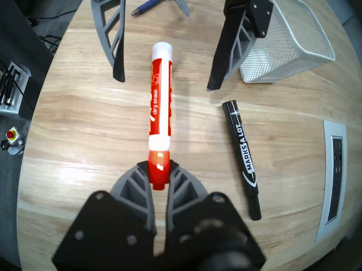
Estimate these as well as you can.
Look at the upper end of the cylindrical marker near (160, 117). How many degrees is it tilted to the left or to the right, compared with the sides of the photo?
2° right
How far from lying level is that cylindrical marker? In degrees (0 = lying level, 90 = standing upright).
0°
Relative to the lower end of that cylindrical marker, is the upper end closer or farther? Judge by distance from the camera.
Farther
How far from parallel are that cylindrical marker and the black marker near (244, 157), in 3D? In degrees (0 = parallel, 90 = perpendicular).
15°
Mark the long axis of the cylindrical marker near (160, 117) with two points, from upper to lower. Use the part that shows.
(163, 42) and (157, 190)
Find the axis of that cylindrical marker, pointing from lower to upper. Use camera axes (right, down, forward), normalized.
[0.01, -0.99, 0.13]
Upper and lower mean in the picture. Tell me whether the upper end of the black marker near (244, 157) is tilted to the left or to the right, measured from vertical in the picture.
Left
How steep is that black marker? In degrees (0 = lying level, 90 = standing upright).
1°
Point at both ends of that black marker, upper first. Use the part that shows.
(228, 101) and (256, 220)
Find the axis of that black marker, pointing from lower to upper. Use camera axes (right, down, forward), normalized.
[-0.23, -0.97, 0.04]
